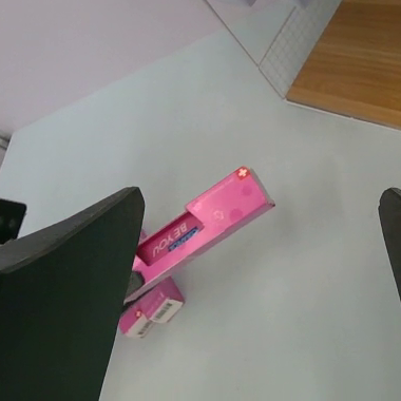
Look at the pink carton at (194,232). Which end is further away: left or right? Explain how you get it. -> Ends: right (260,182); left (122,286)
Axis, left to right (right, down, forward): x=0.76, y=-0.58, z=-0.29
Result: the left end
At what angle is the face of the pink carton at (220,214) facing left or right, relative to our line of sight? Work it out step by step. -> Normal (right, down, forward): x=-0.34, y=-0.07, z=-0.94
Result: 17 degrees left
